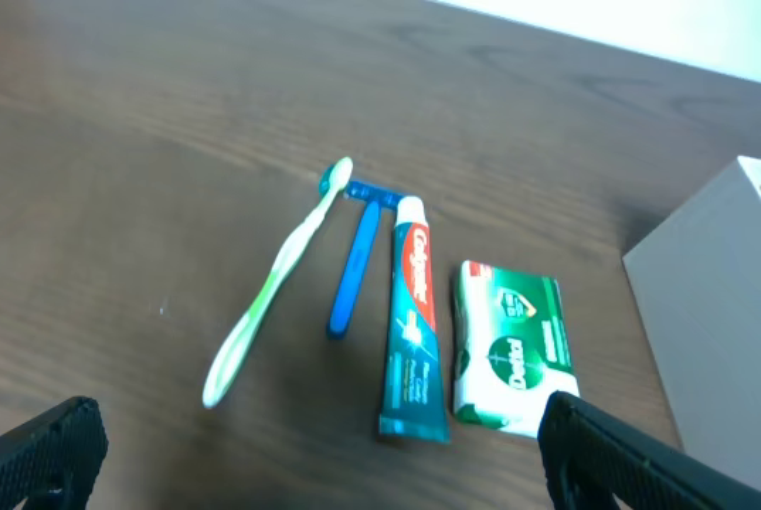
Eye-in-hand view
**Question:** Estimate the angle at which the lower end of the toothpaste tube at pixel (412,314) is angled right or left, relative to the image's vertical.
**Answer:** right by 1°

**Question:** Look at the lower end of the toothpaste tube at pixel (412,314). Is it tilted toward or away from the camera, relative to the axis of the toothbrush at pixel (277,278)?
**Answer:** away

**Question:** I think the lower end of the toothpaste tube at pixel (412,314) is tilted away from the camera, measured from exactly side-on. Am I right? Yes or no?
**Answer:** no

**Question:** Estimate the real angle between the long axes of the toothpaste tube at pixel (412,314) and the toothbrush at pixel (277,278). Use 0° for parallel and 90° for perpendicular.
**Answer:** 20°

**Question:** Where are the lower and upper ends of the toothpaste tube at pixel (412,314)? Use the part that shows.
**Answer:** (414,439) and (410,197)

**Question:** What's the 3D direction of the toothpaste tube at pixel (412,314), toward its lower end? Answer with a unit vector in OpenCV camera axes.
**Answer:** [-0.02, 0.84, -0.54]

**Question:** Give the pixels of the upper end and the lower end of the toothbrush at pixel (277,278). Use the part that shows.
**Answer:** (350,158) and (200,403)

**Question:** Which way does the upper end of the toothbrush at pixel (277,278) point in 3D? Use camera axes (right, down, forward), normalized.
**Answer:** [0.31, -0.69, 0.65]

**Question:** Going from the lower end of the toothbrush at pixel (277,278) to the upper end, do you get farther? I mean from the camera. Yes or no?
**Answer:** yes

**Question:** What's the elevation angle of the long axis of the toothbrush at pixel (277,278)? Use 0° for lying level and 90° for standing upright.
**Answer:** 0°

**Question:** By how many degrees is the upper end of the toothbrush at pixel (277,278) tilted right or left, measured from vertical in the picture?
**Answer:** right by 32°

